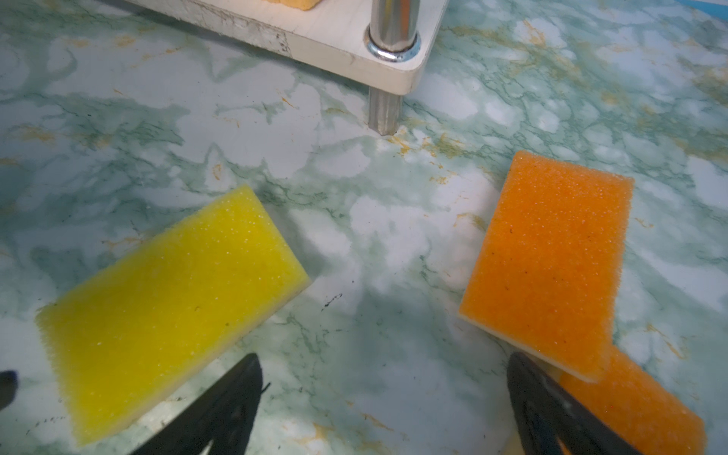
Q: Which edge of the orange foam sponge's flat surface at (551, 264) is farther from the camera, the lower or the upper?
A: Upper
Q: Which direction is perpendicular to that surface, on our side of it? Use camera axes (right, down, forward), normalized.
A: x=-0.25, y=-0.44, z=-0.86
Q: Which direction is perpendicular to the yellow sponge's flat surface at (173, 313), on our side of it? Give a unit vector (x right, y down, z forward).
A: x=0.02, y=-0.30, z=-0.95
